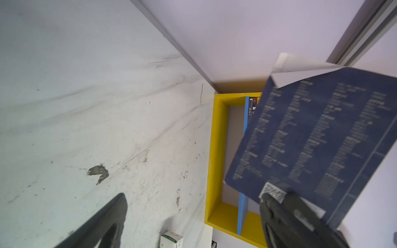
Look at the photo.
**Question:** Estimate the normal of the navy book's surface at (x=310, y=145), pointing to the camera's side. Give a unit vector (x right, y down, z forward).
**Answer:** [-0.39, -0.03, -0.92]

